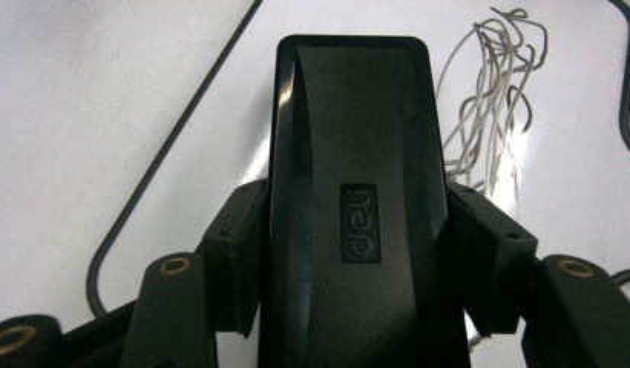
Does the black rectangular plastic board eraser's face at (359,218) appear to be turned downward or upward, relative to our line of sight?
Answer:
Up
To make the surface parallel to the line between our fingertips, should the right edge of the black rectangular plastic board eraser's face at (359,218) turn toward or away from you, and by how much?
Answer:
Turn it 1 deg toward me
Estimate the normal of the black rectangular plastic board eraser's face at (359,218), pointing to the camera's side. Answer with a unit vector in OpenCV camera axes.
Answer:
(0.00, -0.33, -0.94)
